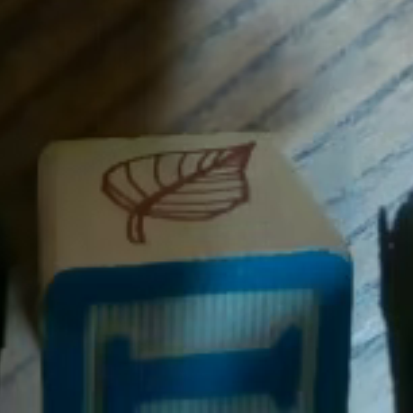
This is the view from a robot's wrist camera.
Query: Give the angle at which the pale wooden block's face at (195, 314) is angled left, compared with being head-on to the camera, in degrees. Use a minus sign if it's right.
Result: -10
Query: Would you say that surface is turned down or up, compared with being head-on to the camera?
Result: Down.
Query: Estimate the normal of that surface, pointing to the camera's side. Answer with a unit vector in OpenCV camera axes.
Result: [0.17, 0.40, -0.90]
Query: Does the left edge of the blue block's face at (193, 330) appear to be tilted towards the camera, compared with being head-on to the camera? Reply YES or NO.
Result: YES
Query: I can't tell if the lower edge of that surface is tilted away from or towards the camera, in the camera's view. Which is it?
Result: Away.
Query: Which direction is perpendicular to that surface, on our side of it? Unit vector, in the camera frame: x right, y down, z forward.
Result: [0.17, 0.41, -0.90]
